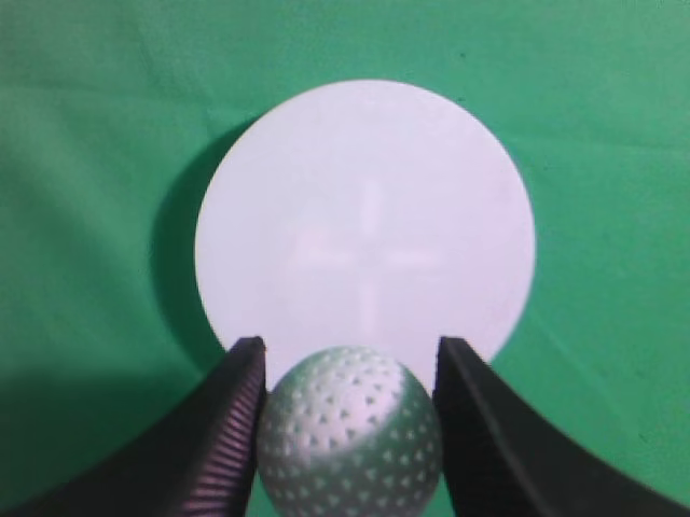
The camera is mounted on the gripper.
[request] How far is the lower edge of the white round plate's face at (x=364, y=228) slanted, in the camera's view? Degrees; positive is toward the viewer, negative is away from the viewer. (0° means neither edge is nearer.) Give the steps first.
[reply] Normal (right, down, forward): [0.03, 0.19, -0.98]
Result: -8
